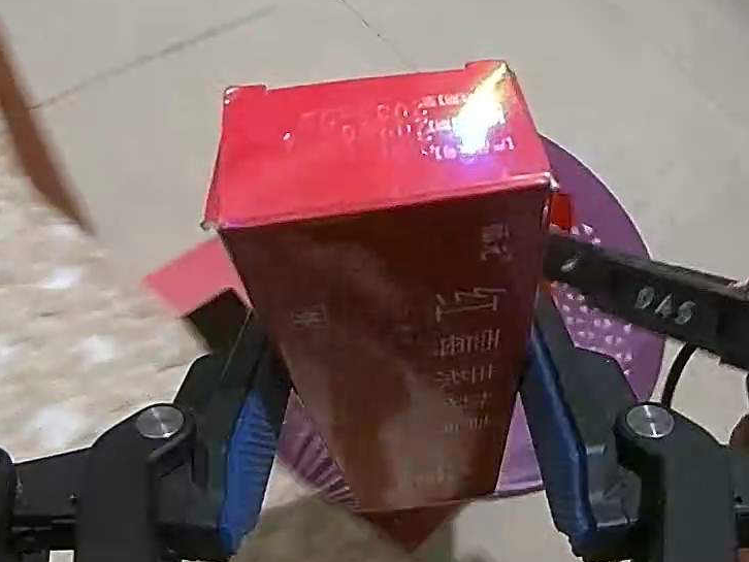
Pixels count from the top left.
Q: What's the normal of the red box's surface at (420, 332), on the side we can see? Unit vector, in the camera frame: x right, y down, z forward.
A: (0.07, 0.79, -0.60)
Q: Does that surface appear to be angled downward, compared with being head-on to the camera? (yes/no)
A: Yes.
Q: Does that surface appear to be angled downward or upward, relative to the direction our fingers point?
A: Downward.
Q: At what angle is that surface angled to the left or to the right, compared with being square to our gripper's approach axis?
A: To the right by 6°.
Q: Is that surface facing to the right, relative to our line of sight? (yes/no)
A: Yes.
